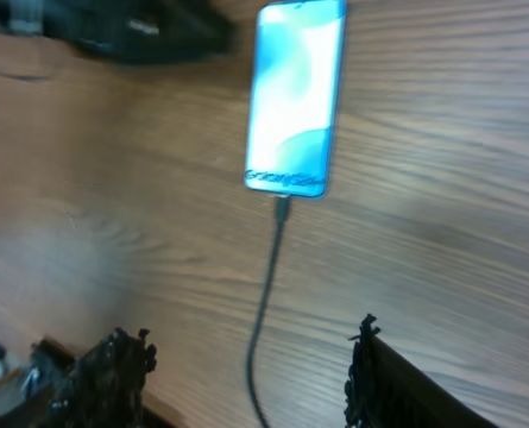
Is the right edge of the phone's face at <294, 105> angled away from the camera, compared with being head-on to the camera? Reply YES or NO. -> NO
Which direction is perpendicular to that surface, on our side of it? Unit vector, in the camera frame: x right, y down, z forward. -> [-0.48, 0.10, -0.87]
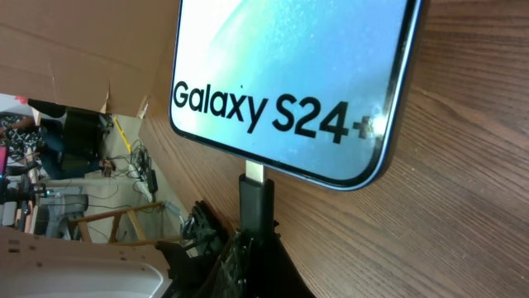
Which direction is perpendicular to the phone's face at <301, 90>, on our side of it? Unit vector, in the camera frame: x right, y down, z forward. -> [-0.55, -0.01, -0.84]
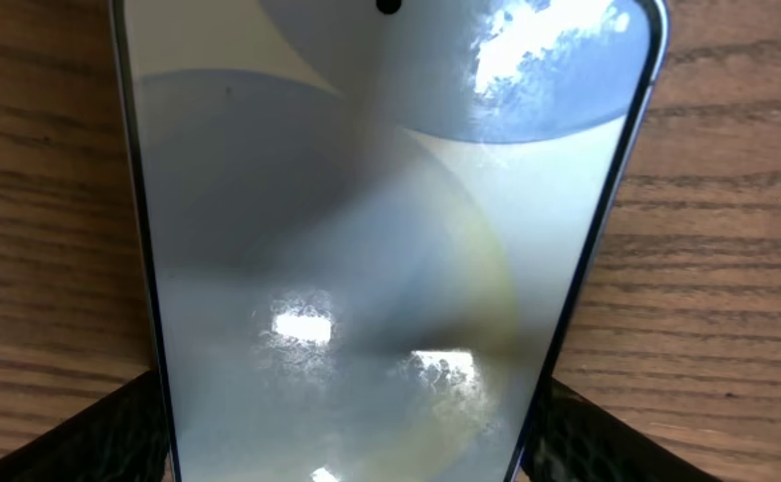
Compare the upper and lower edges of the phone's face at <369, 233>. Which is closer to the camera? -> upper
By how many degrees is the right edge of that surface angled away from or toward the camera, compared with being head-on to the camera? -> 0°
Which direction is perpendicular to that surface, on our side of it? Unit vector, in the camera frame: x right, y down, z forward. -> [0.04, 0.41, -0.91]
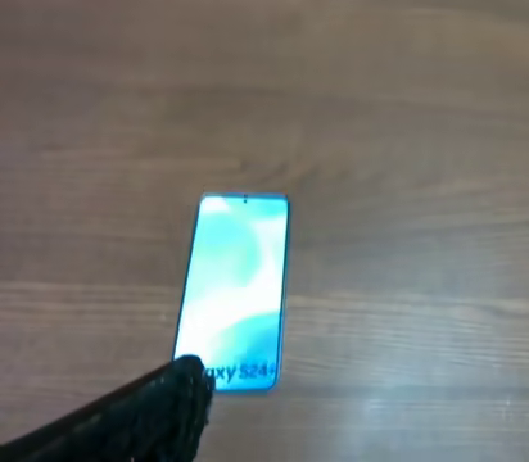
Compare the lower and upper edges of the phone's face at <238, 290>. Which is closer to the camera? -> lower
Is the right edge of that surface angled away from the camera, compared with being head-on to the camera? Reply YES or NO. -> NO
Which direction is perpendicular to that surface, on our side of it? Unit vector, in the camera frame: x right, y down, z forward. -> [-0.17, -0.42, -0.89]
